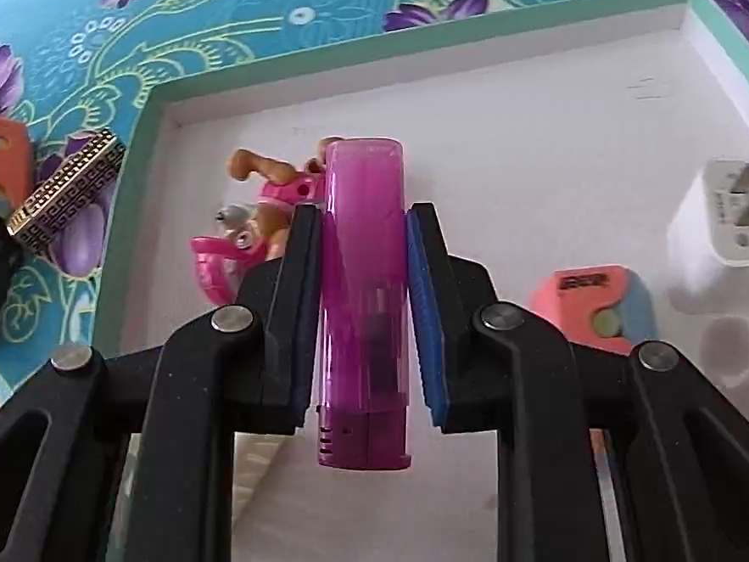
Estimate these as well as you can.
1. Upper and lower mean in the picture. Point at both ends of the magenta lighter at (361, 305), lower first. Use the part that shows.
(365, 470) and (357, 138)
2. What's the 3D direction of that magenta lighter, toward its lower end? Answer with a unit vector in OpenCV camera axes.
x=0.03, y=0.99, z=-0.14
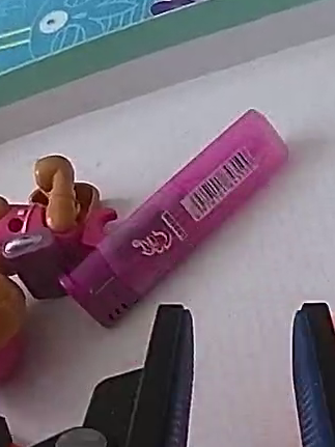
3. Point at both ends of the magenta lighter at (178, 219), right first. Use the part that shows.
(278, 131) and (79, 307)
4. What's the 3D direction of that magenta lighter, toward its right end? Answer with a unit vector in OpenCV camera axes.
x=0.74, y=-0.65, z=0.15
